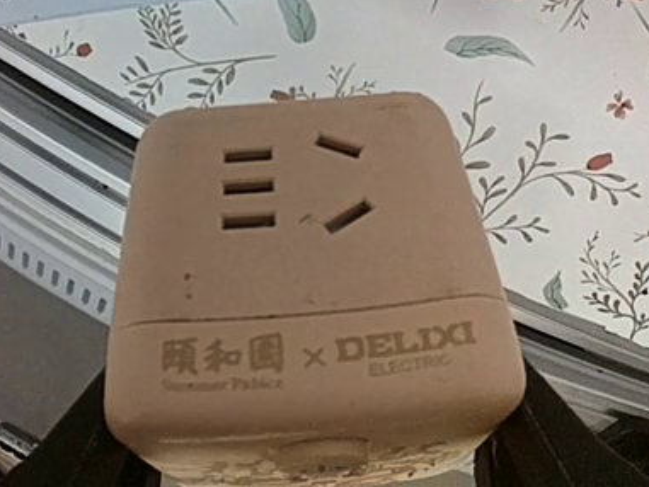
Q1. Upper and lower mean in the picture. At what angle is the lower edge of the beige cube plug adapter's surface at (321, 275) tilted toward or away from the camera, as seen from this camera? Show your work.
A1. Normal (right, down, forward): [-0.01, -0.53, -0.85]
Result: Toward by 29°

